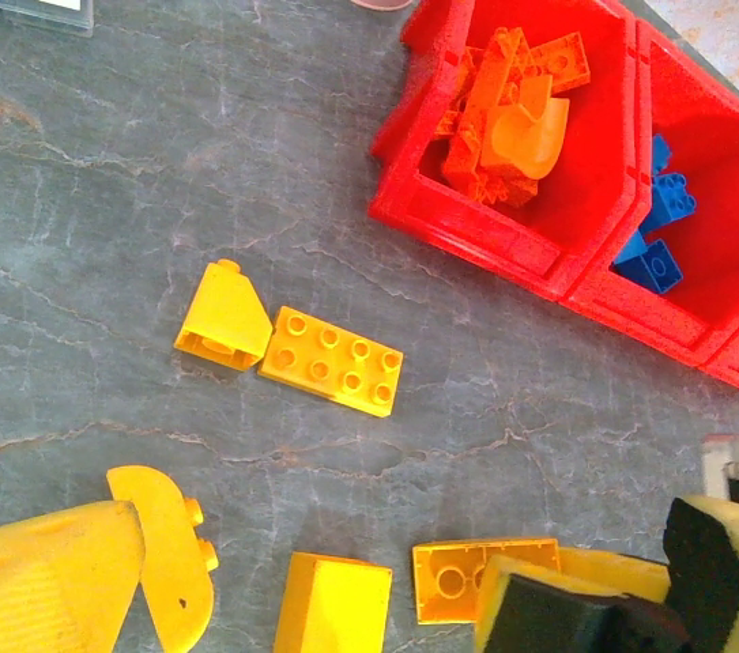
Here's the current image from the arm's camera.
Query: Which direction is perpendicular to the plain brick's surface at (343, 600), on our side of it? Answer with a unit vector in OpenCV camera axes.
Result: (0.42, -0.24, -0.88)
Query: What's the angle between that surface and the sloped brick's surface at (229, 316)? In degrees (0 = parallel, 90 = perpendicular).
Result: 1°
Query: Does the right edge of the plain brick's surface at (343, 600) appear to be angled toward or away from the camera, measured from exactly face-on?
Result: away
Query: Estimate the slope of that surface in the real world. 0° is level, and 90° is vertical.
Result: 2°
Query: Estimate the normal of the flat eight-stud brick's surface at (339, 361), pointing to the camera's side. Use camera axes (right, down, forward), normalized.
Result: (0.43, -0.24, -0.87)
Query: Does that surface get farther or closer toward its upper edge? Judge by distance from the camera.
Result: farther
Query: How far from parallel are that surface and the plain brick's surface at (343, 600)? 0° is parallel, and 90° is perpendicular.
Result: 1°
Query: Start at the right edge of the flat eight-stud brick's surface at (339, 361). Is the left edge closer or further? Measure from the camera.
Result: closer
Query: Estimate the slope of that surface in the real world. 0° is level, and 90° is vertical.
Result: 2°
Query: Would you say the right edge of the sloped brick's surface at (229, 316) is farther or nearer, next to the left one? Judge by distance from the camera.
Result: farther
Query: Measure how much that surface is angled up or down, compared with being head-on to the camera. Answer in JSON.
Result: {"direction": "up", "degrees": 15}
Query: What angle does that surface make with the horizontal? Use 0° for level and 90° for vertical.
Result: 1°
